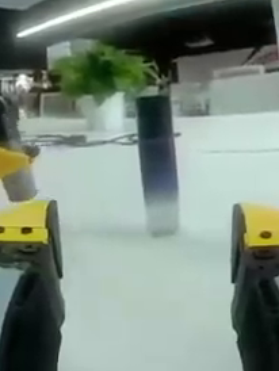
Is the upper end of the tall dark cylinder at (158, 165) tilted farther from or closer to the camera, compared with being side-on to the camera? Closer.
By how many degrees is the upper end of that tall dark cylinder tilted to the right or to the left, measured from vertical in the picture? Left by 5 degrees.
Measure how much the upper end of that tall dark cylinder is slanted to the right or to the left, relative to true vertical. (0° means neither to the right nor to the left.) 0 degrees.
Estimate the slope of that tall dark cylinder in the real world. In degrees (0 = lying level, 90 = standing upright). 89 degrees.
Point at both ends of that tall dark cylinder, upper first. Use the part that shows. (151, 95) and (164, 235)
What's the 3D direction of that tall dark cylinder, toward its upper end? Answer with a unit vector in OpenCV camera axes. (-0.09, -0.95, -0.31)
